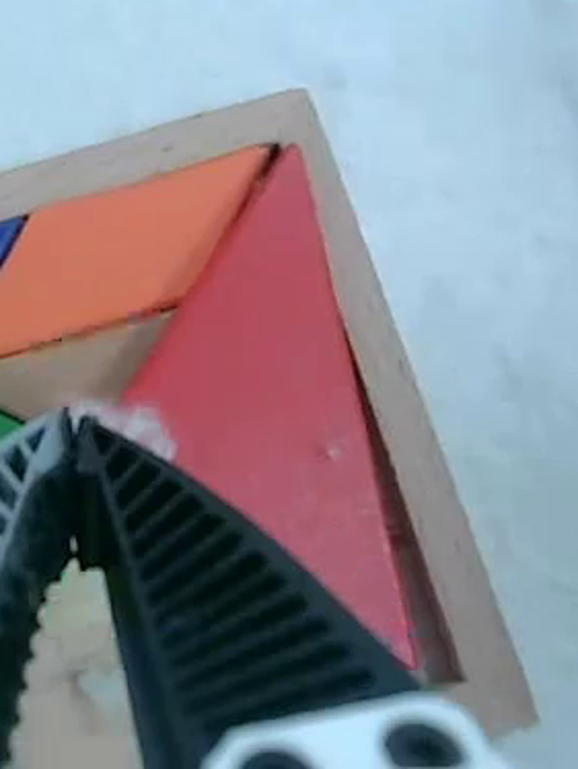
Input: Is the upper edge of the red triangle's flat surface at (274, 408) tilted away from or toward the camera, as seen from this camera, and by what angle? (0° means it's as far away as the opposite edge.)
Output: 3 degrees away from the camera
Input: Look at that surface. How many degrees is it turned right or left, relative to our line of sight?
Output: 12 degrees right
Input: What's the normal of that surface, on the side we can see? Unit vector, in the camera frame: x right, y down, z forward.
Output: x=0.22, y=-0.07, z=-0.97
